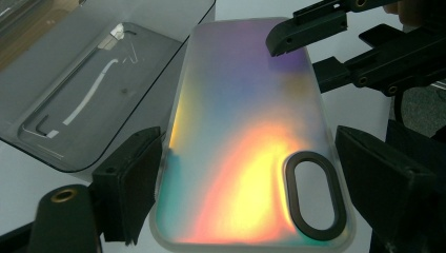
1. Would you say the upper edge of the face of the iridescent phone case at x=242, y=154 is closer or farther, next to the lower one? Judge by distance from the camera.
Farther
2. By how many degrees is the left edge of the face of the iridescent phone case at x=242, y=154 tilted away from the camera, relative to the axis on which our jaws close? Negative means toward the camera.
3
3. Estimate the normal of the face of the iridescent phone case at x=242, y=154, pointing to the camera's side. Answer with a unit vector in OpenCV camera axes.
[-0.05, -0.51, -0.86]
